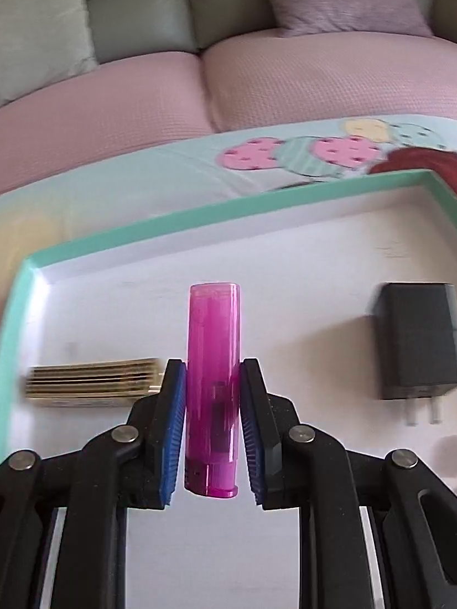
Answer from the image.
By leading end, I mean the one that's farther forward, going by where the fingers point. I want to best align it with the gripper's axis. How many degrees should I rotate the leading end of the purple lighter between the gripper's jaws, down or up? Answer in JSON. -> {"turn": "down", "degrees": 56}
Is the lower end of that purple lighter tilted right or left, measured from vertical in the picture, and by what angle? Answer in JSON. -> {"direction": "left", "degrees": 1}
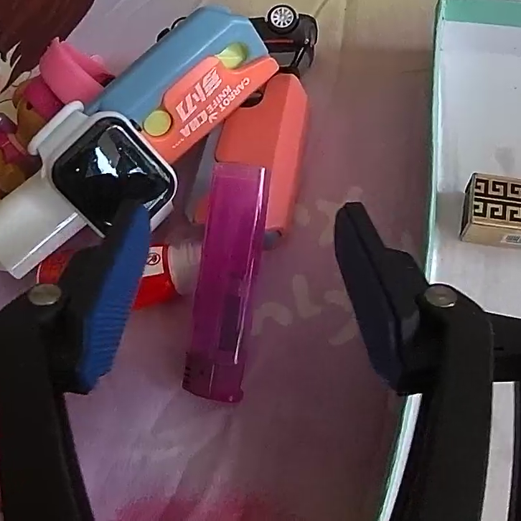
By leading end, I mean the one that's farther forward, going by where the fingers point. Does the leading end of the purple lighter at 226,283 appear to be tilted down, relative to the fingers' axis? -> no
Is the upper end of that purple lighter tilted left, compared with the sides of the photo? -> no
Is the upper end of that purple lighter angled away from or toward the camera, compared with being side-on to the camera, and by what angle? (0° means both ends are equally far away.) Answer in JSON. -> {"direction": "toward", "degrees": 5}
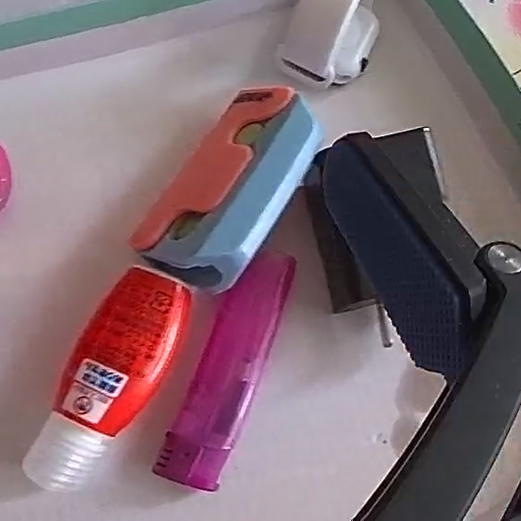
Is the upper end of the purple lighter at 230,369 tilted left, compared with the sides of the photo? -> no
